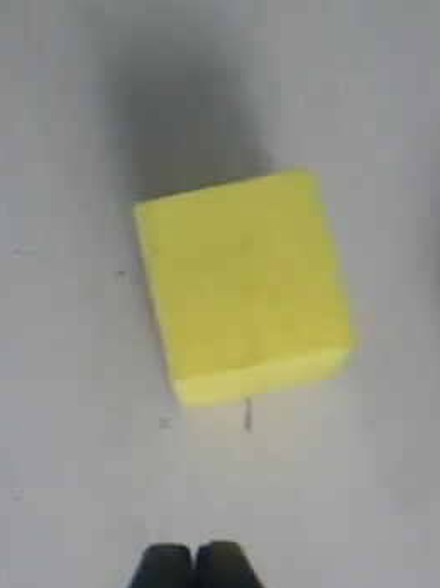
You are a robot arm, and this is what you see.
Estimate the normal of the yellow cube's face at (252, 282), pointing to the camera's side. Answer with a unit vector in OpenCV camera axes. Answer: x=-0.02, y=-0.28, z=-0.96
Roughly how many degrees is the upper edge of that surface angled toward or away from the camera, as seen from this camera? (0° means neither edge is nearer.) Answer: 17° away
